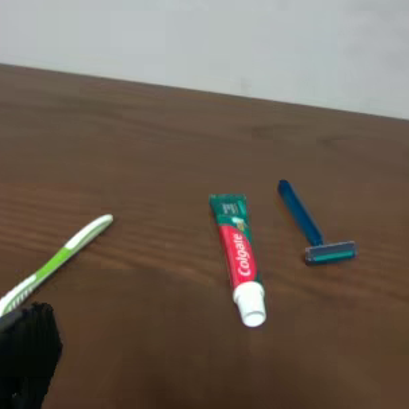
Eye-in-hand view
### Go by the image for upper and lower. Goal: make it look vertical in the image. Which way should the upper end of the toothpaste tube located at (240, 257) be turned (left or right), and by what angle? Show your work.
Ends: upper (227, 192); lower (254, 326)
Result: Turn it right by 12 degrees.

